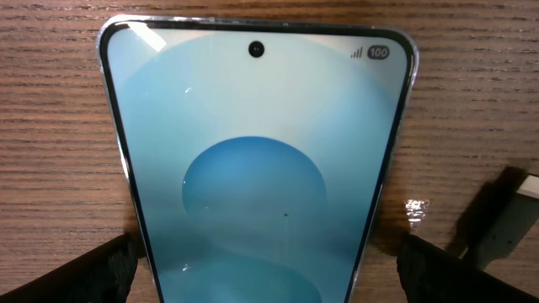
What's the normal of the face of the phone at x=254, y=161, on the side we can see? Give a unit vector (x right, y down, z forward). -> (0.01, 0.46, -0.89)
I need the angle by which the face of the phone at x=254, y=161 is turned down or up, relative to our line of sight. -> 29° down
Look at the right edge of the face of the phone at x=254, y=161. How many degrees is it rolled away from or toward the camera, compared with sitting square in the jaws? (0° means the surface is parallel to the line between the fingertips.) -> 1° away from the camera
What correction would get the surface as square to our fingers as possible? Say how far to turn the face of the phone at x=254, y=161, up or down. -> turn it 1° up
